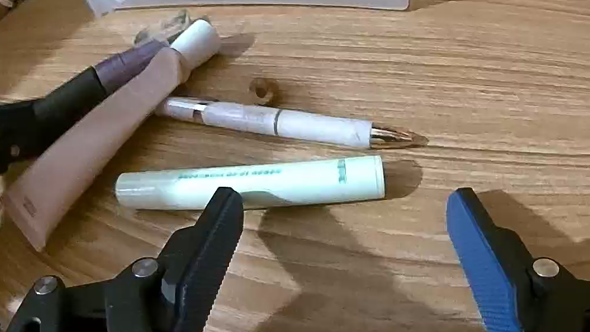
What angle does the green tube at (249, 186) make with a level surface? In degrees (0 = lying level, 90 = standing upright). 1°.
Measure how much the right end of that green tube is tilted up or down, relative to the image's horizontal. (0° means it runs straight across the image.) Up by 3°.
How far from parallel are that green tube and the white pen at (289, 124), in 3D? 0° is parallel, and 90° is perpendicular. 15°.
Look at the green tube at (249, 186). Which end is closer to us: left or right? Right.
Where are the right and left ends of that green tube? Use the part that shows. (385, 176) and (114, 188)
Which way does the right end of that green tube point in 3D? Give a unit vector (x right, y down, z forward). (0.97, -0.08, -0.22)
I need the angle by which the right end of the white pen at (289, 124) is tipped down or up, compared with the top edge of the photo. Down by 8°.
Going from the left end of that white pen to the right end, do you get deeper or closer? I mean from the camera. Closer.
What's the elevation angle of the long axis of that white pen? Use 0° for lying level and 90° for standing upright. 0°.
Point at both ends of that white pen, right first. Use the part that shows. (423, 141) and (157, 105)
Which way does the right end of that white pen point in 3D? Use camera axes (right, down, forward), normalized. (0.94, 0.15, -0.32)
